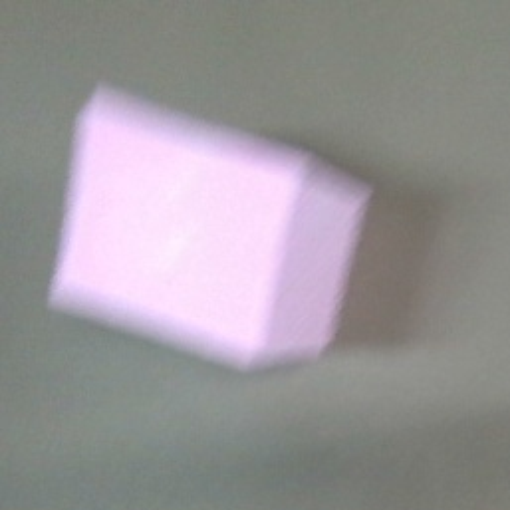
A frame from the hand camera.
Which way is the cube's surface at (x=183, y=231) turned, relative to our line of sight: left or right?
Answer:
left
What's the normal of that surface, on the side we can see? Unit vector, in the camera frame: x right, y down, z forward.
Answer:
x=-0.43, y=-0.04, z=-0.90
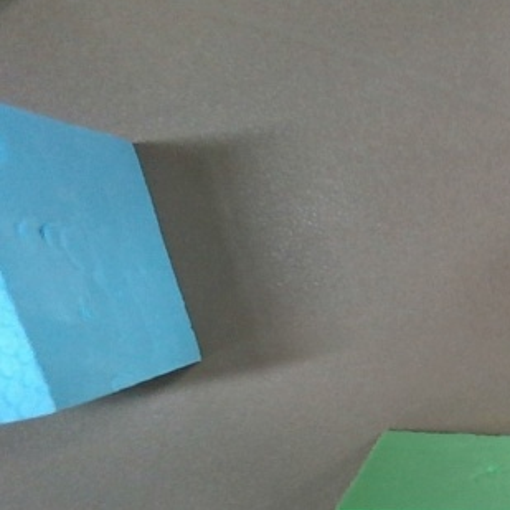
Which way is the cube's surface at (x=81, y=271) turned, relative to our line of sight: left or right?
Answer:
right
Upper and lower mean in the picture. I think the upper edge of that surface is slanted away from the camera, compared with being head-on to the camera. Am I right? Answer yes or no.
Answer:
yes
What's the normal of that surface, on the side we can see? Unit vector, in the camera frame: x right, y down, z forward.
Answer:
x=0.91, y=-0.26, z=-0.33
